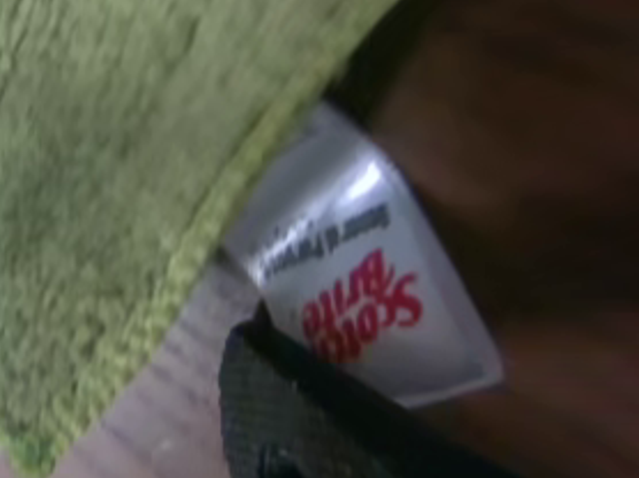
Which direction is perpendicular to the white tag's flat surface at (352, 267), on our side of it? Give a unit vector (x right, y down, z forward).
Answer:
x=-0.21, y=0.40, z=-0.89
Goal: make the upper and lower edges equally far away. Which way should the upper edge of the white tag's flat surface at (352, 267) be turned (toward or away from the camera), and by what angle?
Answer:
Turn it away from the camera by 26°
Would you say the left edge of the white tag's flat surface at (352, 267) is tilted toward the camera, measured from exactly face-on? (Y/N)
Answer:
N
